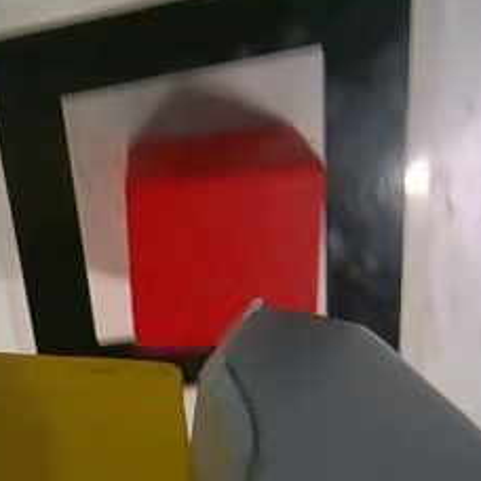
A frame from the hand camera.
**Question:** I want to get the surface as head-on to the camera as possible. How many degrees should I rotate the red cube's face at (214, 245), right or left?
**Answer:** turn it left by 2 degrees

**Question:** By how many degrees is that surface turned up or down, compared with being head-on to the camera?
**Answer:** down by 16 degrees

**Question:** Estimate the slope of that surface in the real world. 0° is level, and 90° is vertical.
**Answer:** 5 degrees

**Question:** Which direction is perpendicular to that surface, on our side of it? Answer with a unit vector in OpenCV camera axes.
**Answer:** [0.06, 0.27, -0.96]

